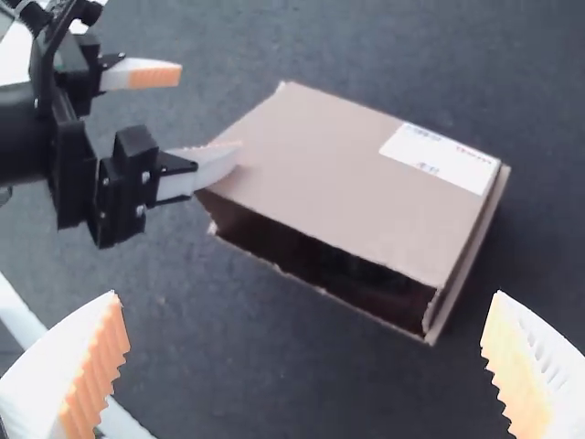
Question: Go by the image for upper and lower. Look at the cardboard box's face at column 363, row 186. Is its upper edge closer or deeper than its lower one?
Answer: deeper

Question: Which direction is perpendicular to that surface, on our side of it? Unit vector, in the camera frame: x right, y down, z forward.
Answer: [-0.05, -0.65, -0.76]

